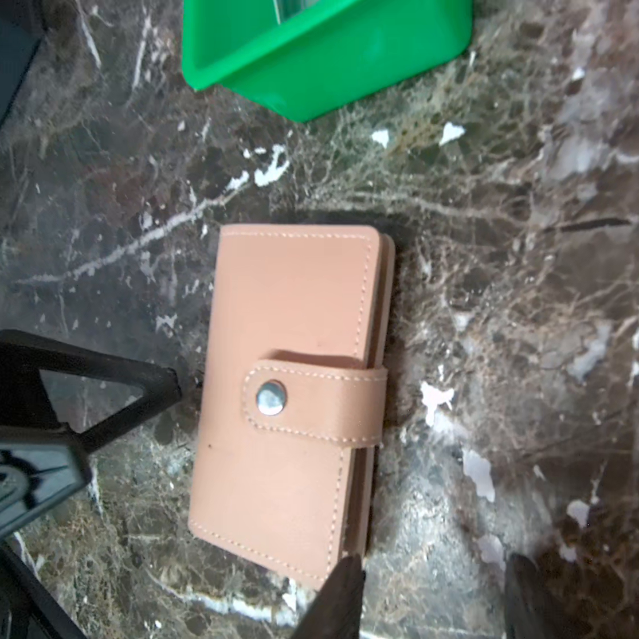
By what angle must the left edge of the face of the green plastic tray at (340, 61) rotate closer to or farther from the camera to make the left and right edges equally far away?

Turn it 7 degrees farther from the camera

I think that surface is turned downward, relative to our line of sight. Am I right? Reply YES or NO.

YES

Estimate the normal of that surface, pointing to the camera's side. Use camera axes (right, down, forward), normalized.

x=0.11, y=0.99, z=0.01

